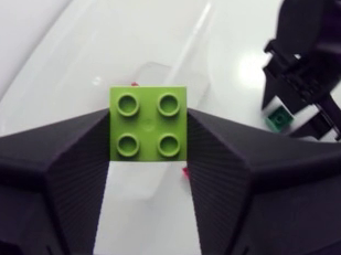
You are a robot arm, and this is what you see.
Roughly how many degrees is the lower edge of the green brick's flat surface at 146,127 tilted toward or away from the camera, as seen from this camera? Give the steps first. Normal (right, down, forward): [0.08, -0.01, -1.00]
Result: 1° toward the camera
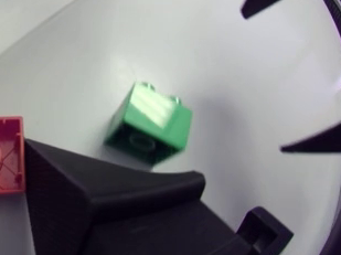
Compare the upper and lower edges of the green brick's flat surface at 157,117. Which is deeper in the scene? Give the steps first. Normal (right, down, forward): [0.47, -0.35, -0.81]
Result: The upper edge
